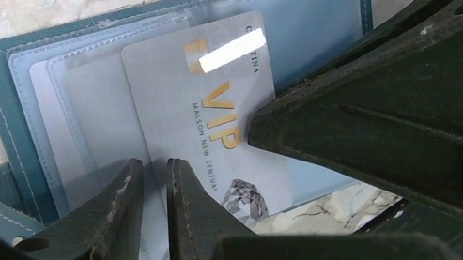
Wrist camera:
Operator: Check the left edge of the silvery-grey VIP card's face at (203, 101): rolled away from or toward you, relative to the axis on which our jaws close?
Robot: toward
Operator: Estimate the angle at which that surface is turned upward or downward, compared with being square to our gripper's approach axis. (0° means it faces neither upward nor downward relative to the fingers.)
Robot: 36 degrees up
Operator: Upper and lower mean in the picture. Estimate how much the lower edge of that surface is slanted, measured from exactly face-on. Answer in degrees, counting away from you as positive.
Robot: 12
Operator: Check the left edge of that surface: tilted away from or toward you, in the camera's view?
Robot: toward
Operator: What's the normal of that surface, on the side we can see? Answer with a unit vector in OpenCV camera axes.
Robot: (0.36, 0.26, -0.89)
